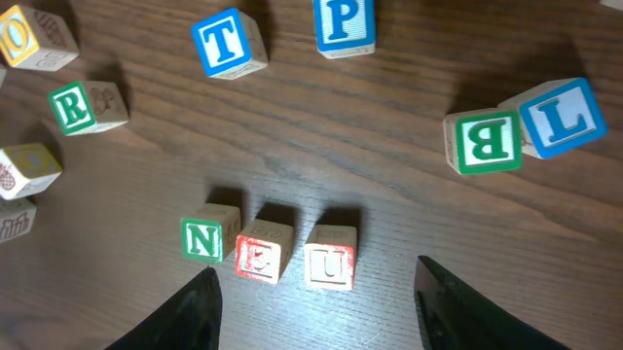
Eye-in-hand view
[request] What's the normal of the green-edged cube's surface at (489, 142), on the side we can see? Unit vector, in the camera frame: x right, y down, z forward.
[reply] (-0.21, 0.21, -0.95)
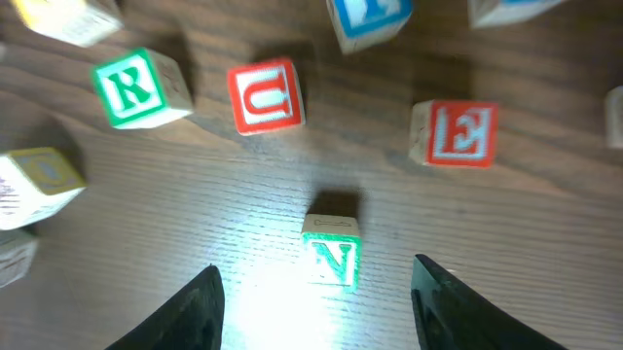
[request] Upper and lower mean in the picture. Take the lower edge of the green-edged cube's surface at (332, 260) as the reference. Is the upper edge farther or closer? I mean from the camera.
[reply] closer
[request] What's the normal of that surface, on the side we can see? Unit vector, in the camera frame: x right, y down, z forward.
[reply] (-0.02, 0.13, -0.99)
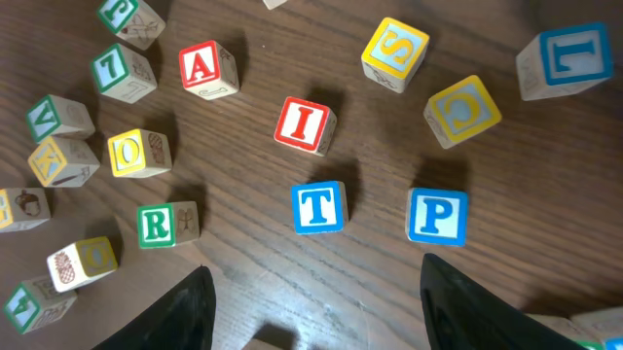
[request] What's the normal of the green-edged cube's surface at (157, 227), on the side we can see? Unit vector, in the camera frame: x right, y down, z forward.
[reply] (-0.23, -0.05, -0.97)
